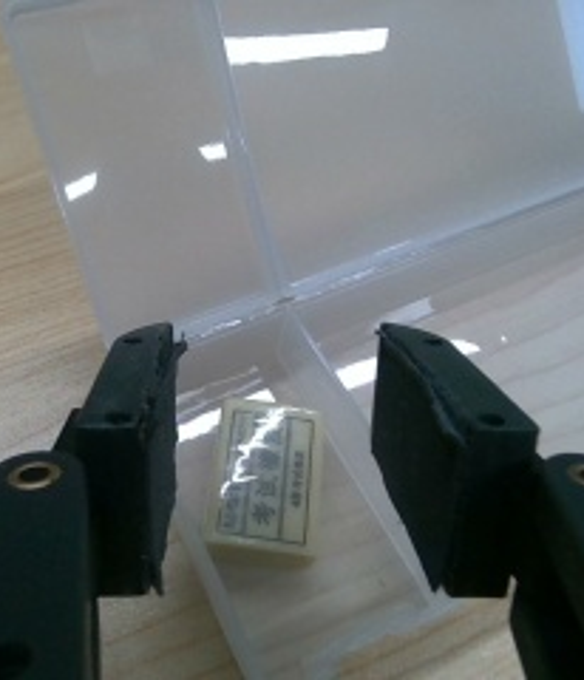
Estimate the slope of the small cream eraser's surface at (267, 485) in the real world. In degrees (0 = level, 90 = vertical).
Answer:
2°
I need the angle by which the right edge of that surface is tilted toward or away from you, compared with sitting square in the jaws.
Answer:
away from me by 2°
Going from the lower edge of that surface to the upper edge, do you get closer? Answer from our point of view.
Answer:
no
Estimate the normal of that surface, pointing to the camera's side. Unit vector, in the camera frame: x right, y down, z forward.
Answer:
(0.13, -0.56, -0.82)
